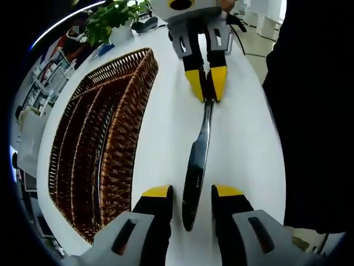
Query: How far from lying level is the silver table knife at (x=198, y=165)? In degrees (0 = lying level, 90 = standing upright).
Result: 1 degree
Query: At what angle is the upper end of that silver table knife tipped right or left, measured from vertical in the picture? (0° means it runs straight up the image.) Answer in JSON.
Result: {"direction": "right", "degrees": 12}
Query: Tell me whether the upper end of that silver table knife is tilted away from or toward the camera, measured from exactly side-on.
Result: away
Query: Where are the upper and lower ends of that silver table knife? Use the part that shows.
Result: (x=210, y=98) and (x=182, y=230)
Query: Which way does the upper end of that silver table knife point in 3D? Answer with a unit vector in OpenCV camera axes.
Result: [0.26, -0.89, 0.37]
